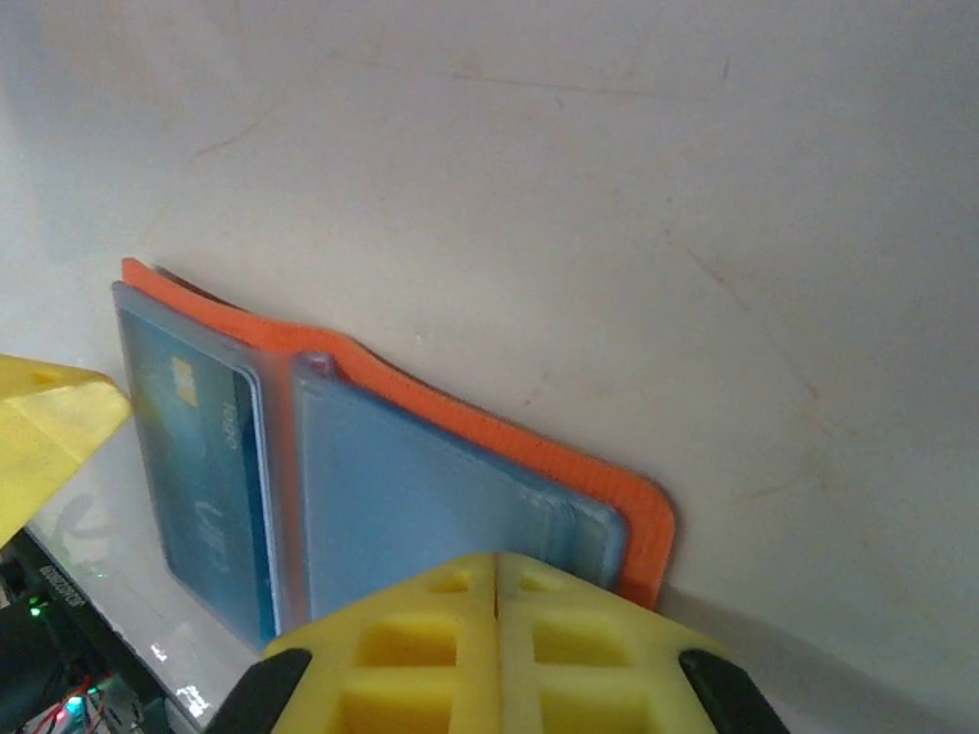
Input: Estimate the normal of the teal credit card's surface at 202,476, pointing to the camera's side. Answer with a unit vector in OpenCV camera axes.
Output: x=-0.60, y=0.30, z=-0.75
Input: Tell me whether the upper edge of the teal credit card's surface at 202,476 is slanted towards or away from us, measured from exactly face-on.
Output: Towards.
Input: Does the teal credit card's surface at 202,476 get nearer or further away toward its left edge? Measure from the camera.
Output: Further away.
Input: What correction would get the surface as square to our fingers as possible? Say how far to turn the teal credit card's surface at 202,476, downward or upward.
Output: Turn it down by 5°.
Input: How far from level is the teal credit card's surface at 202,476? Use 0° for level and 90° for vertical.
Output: 0°.
